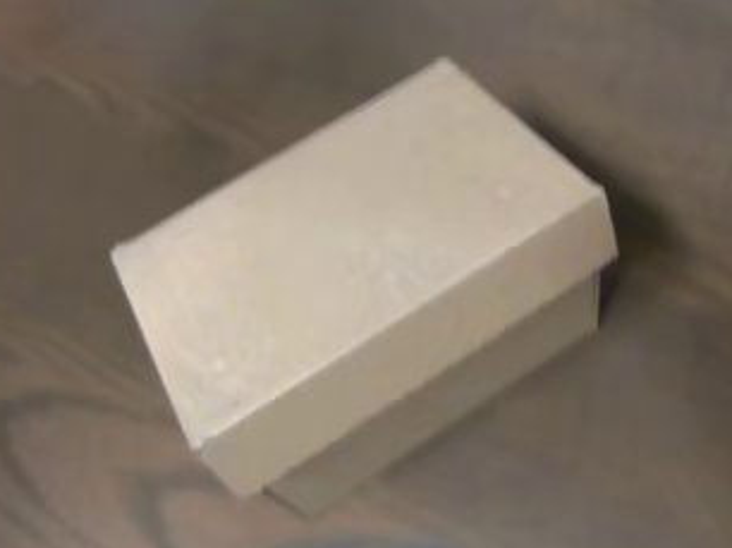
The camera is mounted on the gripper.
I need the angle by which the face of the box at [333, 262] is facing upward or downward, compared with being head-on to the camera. 42 degrees up
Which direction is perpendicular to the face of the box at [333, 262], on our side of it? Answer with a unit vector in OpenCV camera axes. [-0.32, -0.62, -0.72]
